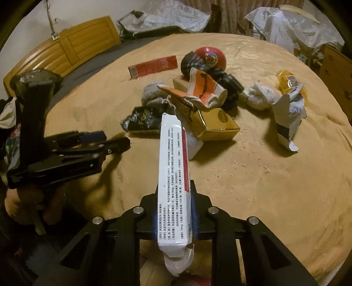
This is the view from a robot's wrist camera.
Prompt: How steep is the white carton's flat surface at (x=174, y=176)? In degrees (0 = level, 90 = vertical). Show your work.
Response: Normal (right, down, forward): (0.03, -0.60, -0.80)
Up: (-0.14, -0.61, -0.78)
Result: 10 degrees

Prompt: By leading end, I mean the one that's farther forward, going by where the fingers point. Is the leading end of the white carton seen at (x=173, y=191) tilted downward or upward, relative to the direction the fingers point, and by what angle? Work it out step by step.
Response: Ends: upper (x=174, y=113); lower (x=174, y=268)
Axis, lower to upper (right, down, forward): (0.00, -0.80, 0.60)
Fingers: (0.00, -0.21, 0.98)
Result: 41 degrees upward

